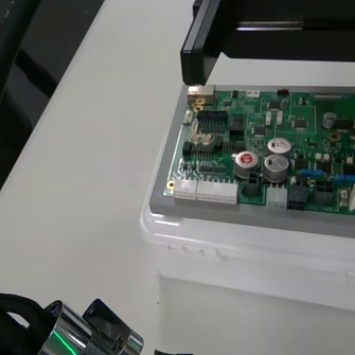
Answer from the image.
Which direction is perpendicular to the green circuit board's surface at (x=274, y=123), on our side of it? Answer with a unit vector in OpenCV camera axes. x=-0.13, y=-0.63, z=-0.76
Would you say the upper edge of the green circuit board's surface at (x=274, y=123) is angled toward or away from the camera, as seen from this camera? away from the camera
